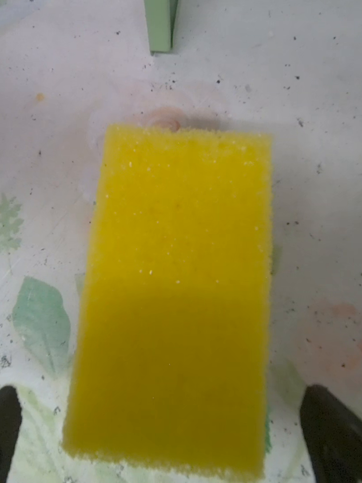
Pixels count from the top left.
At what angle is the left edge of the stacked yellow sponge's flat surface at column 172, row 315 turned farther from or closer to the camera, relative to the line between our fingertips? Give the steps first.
Normal (right, down, forward): x=0.01, y=-0.21, z=-0.98
Line between the fingertips: x=1.00, y=0.00, z=0.08
Result: farther by 4 deg

